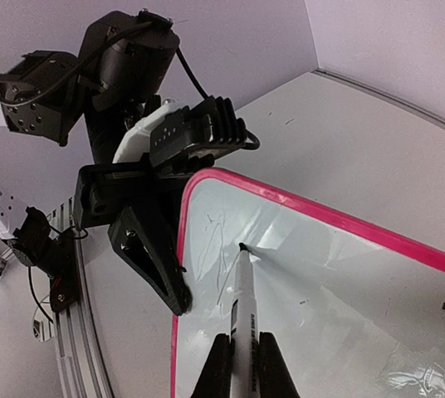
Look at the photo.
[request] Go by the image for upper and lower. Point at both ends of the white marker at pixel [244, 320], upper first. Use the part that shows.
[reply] [244, 243] and [244, 397]
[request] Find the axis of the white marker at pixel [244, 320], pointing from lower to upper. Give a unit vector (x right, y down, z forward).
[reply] [0.07, -0.34, 0.94]
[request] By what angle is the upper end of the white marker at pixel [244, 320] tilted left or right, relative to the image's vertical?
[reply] 0 degrees
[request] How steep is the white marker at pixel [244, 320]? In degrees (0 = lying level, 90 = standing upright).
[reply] 26 degrees
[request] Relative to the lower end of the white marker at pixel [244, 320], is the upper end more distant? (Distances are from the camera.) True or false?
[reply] true
